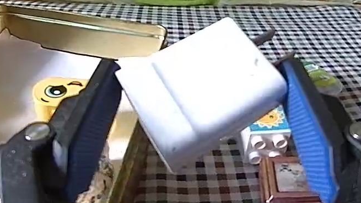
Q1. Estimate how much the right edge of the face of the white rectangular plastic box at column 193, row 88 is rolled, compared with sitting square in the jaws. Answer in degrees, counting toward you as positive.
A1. 1

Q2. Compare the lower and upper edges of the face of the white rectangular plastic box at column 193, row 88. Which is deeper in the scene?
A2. upper

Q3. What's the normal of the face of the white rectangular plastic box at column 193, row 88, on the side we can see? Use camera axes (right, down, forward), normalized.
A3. [-0.04, -0.41, -0.91]

